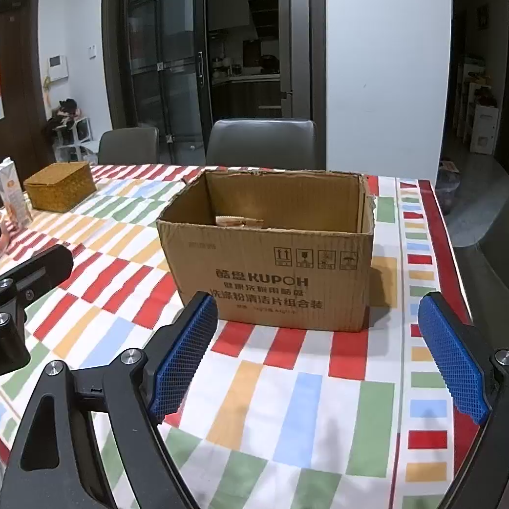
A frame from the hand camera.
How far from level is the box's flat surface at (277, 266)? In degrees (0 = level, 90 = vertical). 90°
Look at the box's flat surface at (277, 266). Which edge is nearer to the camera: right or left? right
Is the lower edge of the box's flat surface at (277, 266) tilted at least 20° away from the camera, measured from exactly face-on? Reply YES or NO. YES
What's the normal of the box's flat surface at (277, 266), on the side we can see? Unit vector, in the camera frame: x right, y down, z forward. x=-0.26, y=0.62, z=-0.73
